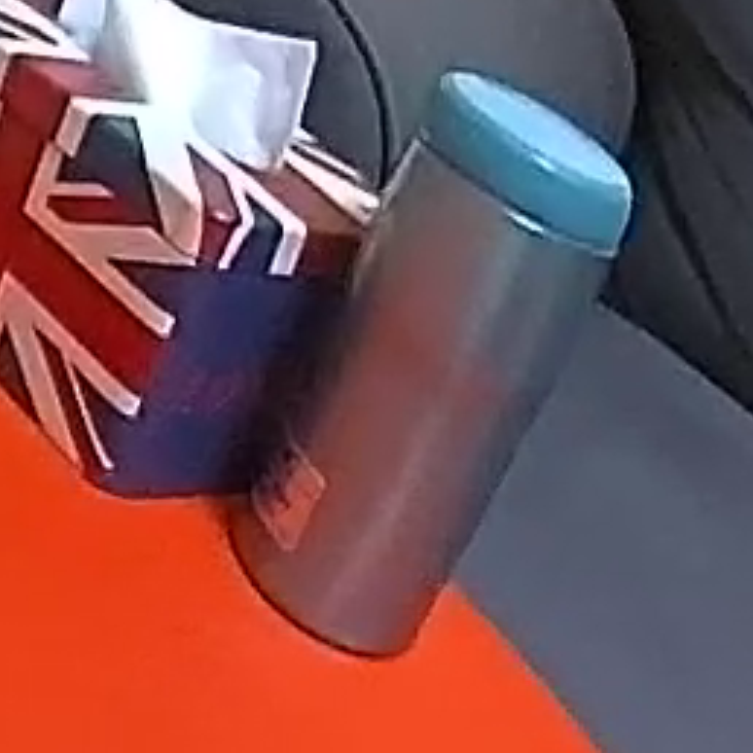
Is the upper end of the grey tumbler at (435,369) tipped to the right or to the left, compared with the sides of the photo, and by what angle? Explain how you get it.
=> Ends: upper (552,109); lower (300,623)
Result: 26 deg right
